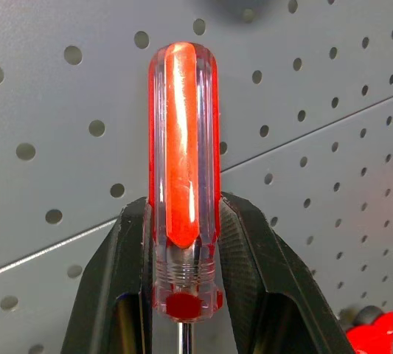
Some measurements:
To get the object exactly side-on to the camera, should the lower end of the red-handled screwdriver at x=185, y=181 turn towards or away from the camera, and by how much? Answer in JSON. {"turn": "away", "degrees": 5}
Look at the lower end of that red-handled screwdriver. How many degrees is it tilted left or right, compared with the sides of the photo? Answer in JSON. {"direction": "none", "degrees": 0}
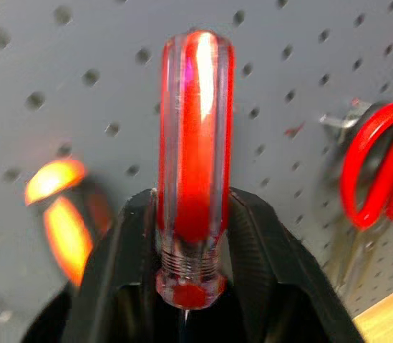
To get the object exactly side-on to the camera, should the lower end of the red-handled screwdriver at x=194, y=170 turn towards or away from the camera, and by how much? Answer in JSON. {"turn": "towards", "degrees": 6}
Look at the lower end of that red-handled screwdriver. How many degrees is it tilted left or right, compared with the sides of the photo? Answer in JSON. {"direction": "left", "degrees": 2}
